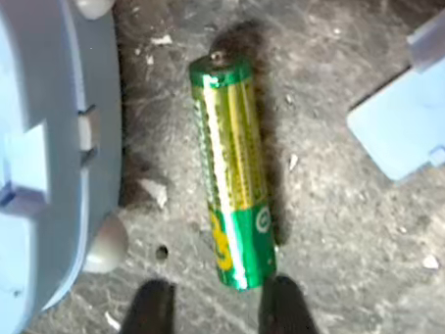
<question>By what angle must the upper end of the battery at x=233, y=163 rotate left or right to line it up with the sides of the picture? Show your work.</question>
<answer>Ends: upper x=217, y=50; lower x=251, y=288
Result: Turn it 8 degrees right.</answer>
